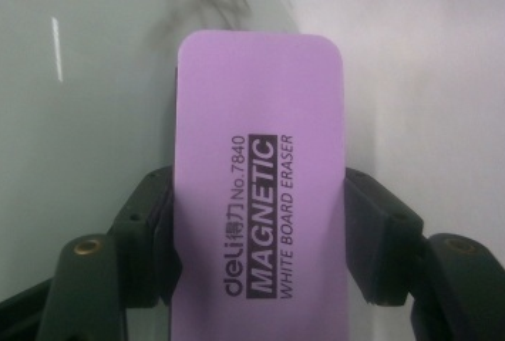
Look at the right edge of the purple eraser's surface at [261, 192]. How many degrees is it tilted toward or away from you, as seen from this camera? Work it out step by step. Normal (right, down, forward): (0.13, -0.12, -0.99)
Result: 9 degrees away
